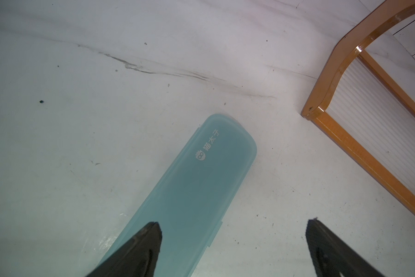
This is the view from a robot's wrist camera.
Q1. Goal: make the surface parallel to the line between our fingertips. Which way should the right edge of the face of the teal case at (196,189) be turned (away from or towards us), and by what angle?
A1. turn it towards us by 17 degrees

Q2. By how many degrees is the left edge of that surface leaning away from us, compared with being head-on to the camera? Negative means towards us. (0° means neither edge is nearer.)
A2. -6

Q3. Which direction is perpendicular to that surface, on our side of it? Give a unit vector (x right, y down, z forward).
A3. (0.18, -0.17, -0.97)

